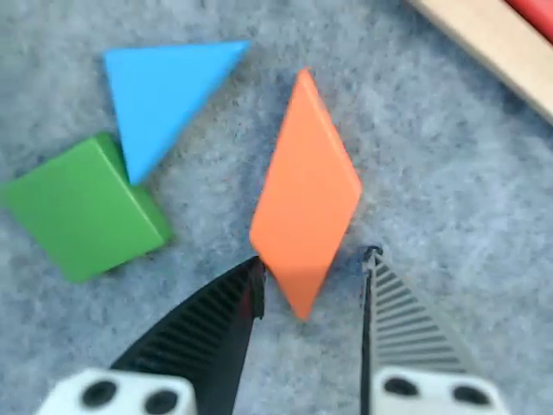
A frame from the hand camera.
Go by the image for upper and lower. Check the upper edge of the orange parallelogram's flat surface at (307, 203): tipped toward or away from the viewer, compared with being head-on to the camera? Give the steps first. Normal (right, down, forward): [-0.20, 0.45, -0.87]
Result: Toward.
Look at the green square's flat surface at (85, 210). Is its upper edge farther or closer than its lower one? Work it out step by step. Normal (right, down, forward): [-0.04, 0.39, -0.92]
Result: Closer.
